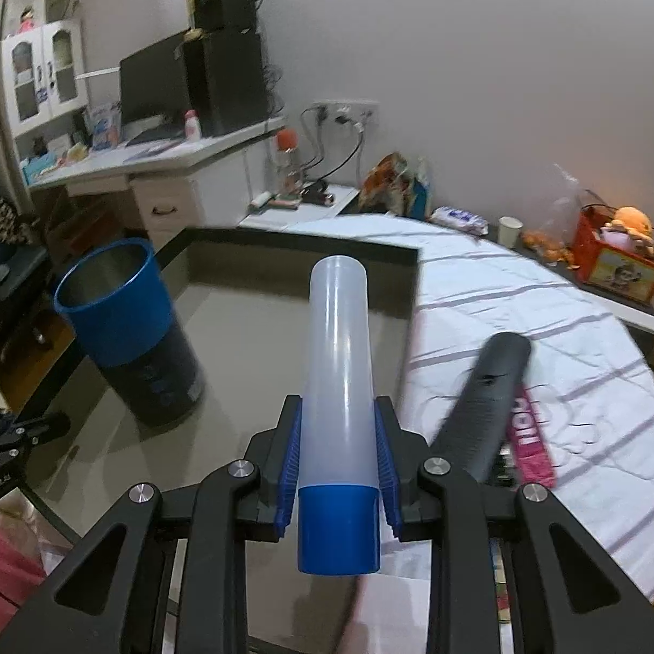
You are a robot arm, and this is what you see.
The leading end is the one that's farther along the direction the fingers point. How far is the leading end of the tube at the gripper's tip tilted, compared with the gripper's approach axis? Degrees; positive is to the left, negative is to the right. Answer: -1
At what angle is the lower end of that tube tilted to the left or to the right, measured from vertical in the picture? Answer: 0 degrees
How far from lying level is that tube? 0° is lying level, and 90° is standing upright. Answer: 5 degrees
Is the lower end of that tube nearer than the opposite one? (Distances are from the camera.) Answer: yes
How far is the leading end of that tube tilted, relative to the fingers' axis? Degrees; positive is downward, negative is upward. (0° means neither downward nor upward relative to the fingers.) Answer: -34
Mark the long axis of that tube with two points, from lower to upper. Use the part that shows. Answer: column 339, row 576 and column 340, row 255
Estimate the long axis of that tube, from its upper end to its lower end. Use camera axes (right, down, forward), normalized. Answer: [-0.03, 0.76, -0.65]
